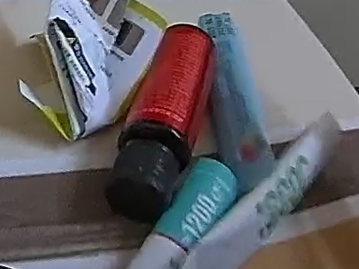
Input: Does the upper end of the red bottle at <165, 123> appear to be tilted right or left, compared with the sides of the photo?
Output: right
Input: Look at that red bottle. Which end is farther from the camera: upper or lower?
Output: the upper end
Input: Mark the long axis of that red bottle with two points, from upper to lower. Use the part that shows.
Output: <193, 25> and <131, 218>
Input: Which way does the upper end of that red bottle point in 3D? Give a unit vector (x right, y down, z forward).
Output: x=0.23, y=-0.75, z=0.62
